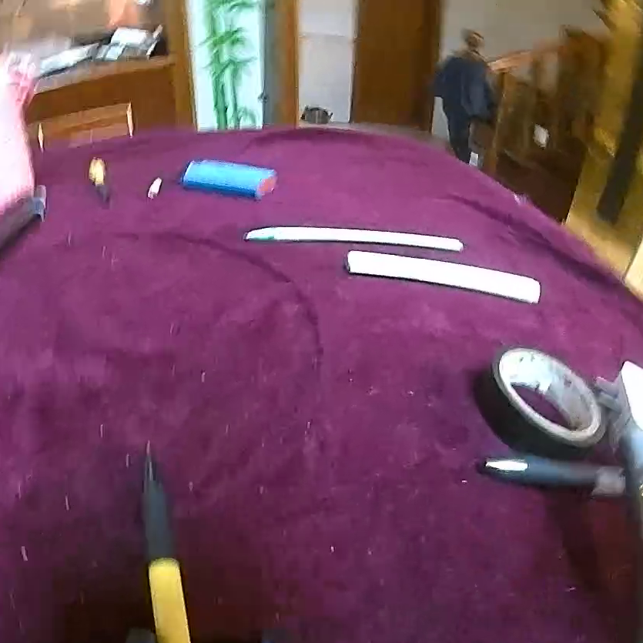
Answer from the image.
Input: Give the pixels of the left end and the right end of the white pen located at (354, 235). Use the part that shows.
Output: (245, 235) and (463, 247)
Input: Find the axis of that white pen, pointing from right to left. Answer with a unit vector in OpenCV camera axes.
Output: x=-0.98, y=0.02, z=-0.21
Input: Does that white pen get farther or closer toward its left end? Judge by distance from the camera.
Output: Closer
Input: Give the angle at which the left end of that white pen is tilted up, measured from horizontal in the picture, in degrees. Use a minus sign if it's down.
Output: 3
